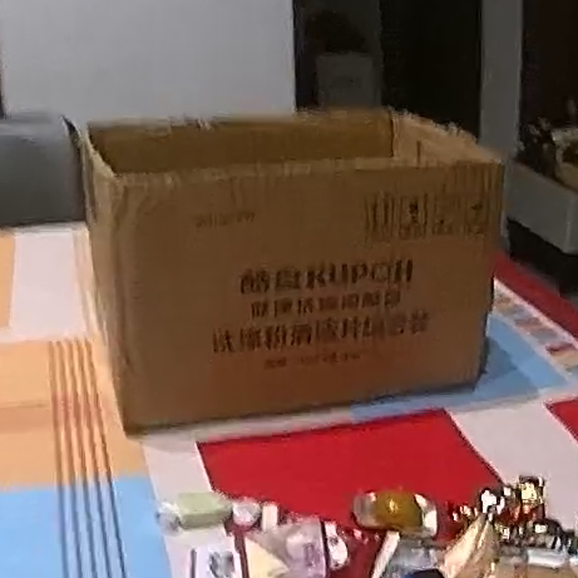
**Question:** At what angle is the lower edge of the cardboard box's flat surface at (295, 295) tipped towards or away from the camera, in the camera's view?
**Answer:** away by 25 degrees

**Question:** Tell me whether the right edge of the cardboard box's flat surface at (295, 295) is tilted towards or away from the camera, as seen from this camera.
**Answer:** away

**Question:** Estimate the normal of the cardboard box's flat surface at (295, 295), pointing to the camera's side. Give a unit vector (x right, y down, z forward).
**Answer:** [0.31, 0.40, -0.86]

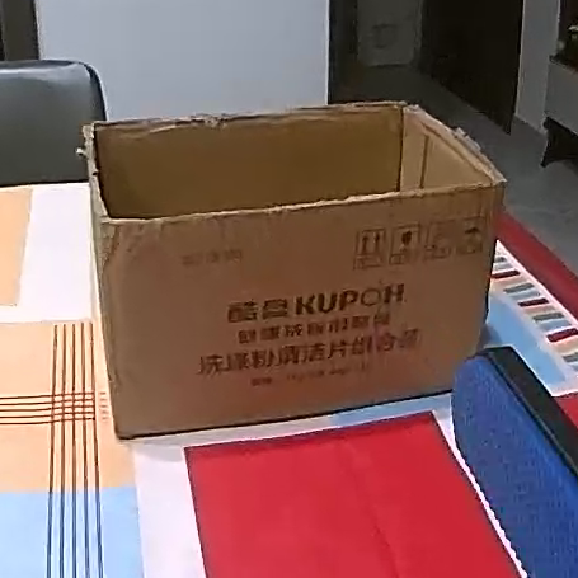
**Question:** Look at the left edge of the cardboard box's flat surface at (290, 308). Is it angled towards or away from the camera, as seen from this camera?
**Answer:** towards

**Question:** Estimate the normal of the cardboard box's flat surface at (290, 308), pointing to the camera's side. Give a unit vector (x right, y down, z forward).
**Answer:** [0.25, 0.54, -0.81]

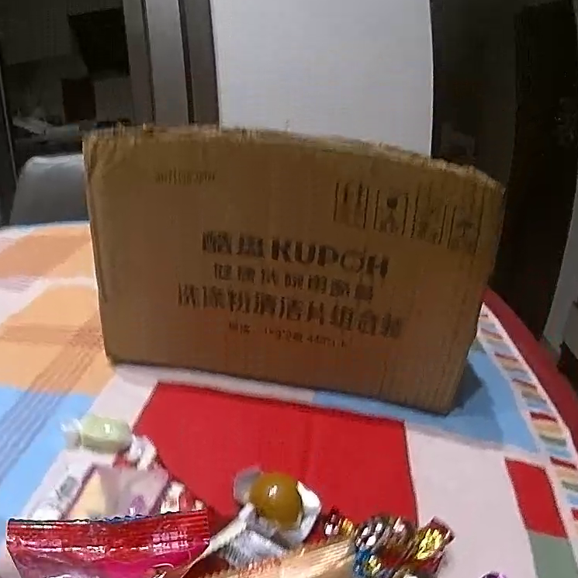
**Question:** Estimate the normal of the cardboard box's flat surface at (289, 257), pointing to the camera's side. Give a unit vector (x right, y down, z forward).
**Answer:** [-0.04, 0.37, -0.93]

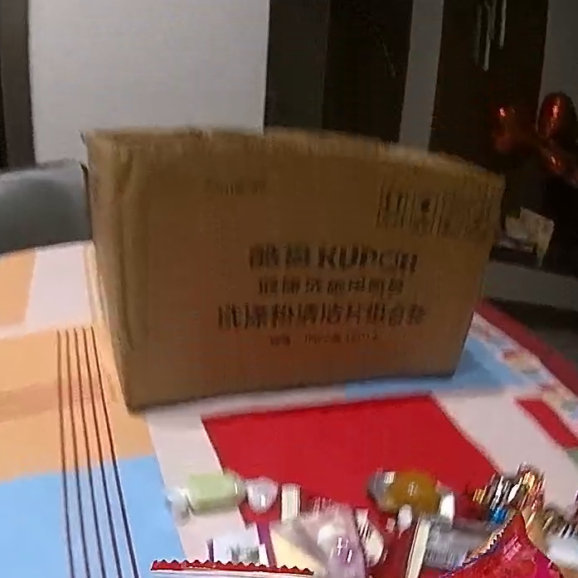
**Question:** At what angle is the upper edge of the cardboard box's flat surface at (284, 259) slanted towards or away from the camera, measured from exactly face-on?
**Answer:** towards by 20 degrees

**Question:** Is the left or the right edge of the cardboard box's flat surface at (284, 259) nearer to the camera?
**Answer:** left

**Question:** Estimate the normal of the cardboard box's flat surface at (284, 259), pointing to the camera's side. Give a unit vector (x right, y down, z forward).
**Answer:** [0.37, 0.38, -0.85]

